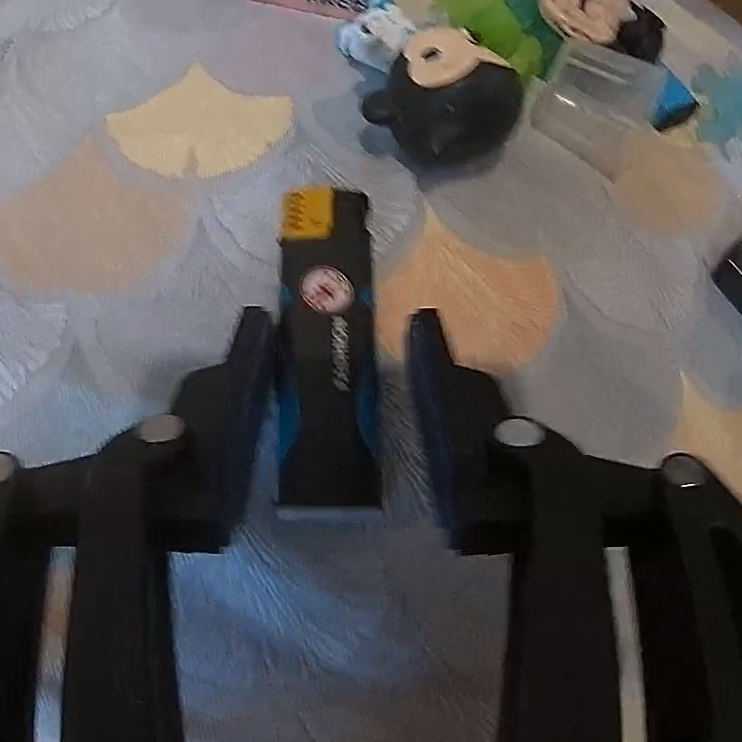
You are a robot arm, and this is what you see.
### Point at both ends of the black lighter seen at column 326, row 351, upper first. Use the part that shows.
column 330, row 185 and column 323, row 515

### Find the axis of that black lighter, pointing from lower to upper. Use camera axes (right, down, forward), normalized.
[-0.02, -0.95, 0.32]

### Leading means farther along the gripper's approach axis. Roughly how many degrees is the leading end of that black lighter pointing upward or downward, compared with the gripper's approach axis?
37° up.

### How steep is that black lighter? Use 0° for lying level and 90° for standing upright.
1°.

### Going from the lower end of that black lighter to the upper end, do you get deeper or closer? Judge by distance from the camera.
Deeper.

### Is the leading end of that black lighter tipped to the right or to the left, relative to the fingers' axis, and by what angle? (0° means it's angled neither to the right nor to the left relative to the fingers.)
1° right.

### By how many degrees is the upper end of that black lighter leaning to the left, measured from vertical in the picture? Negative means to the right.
-1

